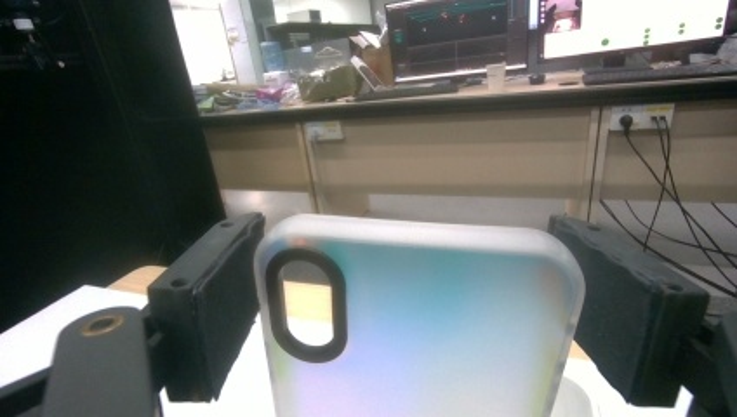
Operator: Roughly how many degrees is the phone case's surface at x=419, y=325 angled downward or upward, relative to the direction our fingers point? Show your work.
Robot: Normal (right, down, forward): [-0.13, 0.31, -0.94]
Fingers: [0.00, -0.31, 0.95]
Result: 0°
